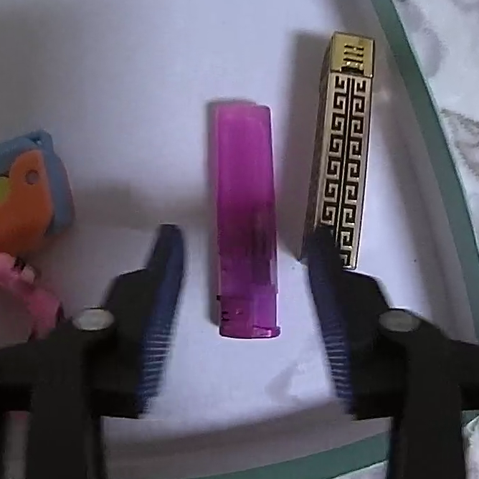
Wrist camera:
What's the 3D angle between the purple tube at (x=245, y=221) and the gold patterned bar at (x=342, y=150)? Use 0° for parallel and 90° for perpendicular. 10 degrees
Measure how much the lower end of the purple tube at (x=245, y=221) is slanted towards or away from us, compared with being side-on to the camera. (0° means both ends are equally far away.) 4 degrees towards us
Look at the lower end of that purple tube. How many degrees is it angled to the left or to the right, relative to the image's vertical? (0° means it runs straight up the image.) 3 degrees to the right
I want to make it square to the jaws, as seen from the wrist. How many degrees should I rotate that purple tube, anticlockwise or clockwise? turn it 3 degrees clockwise
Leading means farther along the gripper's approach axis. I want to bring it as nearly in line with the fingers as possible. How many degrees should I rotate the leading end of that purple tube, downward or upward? turn it 59 degrees downward
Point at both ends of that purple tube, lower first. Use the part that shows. (x=251, y=338) and (x=239, y=102)
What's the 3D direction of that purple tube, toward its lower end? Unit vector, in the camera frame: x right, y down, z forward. x=0.04, y=1.00, z=-0.02
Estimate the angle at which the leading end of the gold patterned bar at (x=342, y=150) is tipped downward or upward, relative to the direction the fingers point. 59 degrees upward
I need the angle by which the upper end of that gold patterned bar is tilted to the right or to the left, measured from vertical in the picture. 4 degrees to the right
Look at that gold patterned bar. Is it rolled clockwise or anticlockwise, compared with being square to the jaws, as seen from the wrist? clockwise
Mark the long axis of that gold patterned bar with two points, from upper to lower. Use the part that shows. (x=348, y=33) and (x=331, y=267)
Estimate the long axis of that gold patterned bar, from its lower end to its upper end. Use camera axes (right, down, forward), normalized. x=0.13, y=-0.99, z=0.01
